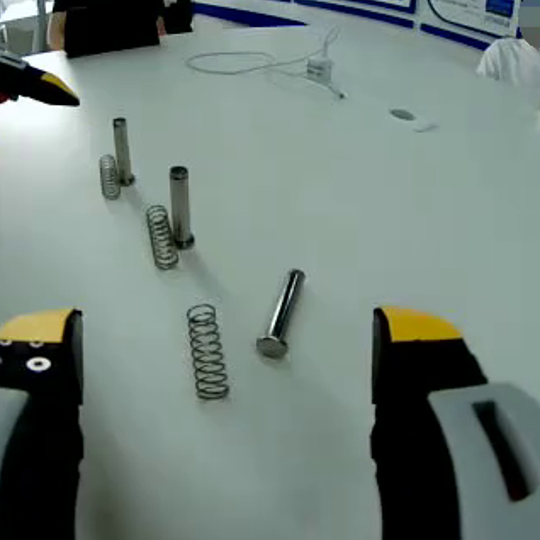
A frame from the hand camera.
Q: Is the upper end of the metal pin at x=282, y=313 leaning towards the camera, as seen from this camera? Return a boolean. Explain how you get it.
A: Ends: upper x=296, y=270; lower x=267, y=356
Axis, lower to upper (right, down, forward): x=0.25, y=-0.63, z=0.74
Result: false
